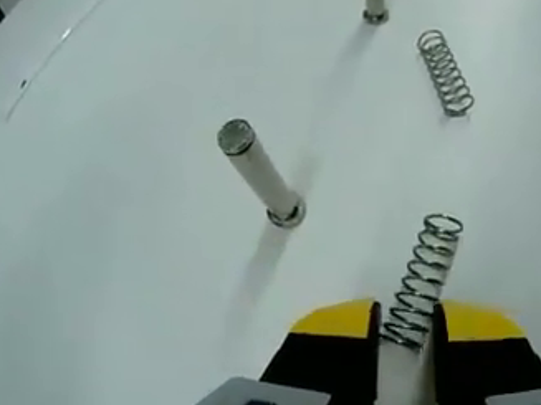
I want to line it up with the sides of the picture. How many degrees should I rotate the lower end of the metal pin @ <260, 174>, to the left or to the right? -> Turn it 35° left.
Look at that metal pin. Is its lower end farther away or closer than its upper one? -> Farther away.
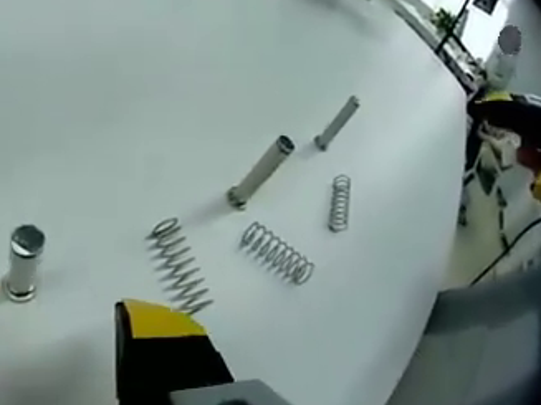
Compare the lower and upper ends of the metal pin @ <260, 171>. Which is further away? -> Lower.
